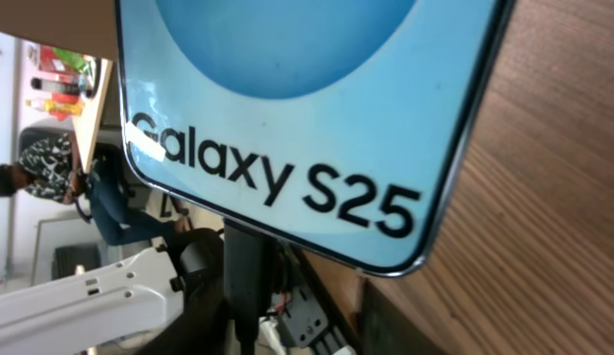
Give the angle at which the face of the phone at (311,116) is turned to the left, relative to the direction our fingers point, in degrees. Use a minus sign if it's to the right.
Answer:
26
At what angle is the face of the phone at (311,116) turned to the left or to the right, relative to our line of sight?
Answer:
24 deg left
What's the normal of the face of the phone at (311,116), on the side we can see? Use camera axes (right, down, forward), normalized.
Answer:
x=-0.42, y=0.23, z=-0.88
